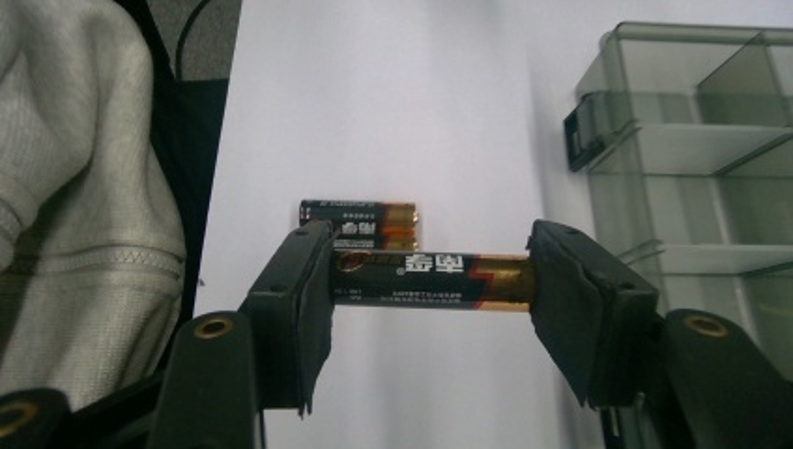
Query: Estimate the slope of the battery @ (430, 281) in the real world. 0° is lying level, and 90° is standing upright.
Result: 4°
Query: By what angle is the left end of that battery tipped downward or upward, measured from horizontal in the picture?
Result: 2° up
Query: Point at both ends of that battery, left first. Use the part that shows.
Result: (330, 278) and (533, 284)
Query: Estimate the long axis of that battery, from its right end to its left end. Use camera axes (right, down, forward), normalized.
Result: [-1.00, -0.02, 0.05]
